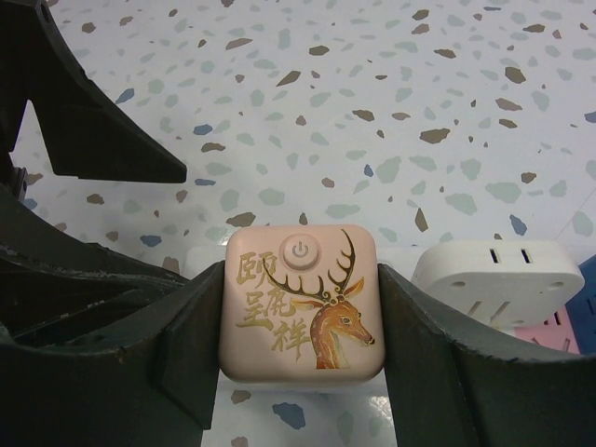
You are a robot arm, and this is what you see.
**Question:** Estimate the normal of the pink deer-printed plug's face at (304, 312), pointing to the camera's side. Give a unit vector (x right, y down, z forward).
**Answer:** x=-0.03, y=-0.46, z=-0.89

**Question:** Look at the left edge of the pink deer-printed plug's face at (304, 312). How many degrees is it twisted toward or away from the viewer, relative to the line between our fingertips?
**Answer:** away by 1°

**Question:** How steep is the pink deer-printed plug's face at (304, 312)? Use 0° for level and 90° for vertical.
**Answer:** 3°

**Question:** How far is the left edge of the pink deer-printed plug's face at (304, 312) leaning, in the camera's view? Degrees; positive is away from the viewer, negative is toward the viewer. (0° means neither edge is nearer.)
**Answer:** 1

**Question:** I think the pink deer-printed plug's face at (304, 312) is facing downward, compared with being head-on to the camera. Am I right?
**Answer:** no

